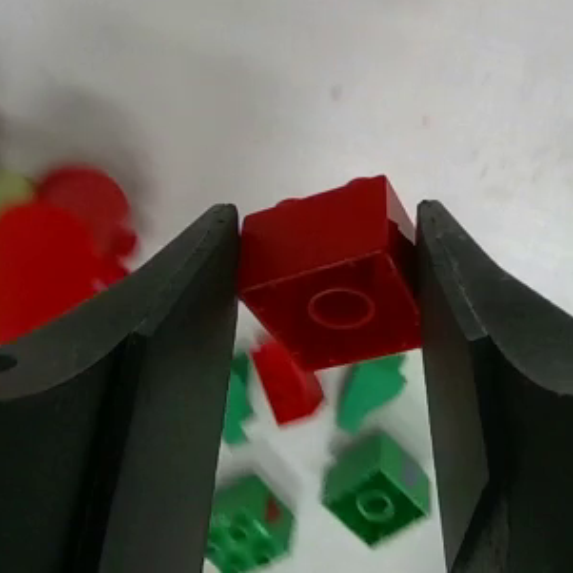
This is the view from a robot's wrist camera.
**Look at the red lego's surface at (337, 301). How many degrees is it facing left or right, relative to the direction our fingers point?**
0 deg

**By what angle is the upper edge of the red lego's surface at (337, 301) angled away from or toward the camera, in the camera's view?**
toward by 56 deg

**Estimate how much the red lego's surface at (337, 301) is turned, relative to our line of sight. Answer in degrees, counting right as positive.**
0

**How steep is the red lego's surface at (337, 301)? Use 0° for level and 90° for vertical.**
24 deg

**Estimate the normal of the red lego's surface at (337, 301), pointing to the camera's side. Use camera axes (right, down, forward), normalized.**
x=-0.05, y=0.82, z=-0.57

